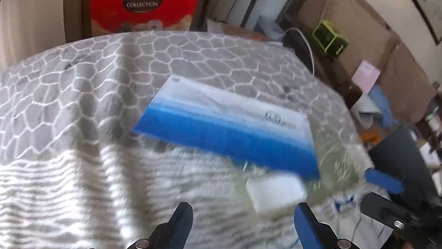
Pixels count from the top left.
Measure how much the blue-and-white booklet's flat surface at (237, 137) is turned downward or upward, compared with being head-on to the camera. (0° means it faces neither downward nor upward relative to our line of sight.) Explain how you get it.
Normal (right, down, forward): x=0.27, y=-0.62, z=-0.73
Result: 37° up
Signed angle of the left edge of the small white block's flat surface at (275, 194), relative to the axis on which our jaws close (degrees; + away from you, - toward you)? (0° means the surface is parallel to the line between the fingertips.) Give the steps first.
Normal (right, down, forward): x=0.26, y=-0.62, z=-0.74
Line between the fingertips: x=0.99, y=0.00, z=-0.10
Result: -19
